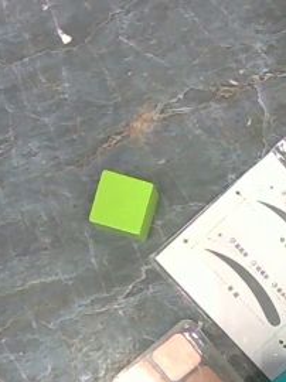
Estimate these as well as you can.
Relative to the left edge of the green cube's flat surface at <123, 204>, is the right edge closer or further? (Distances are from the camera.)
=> Closer.
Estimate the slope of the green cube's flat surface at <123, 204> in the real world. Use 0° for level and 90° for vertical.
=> 5 deg.
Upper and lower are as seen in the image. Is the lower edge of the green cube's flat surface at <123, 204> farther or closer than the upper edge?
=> Closer.
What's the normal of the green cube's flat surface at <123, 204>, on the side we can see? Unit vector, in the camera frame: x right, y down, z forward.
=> [-0.19, -0.20, -0.96]
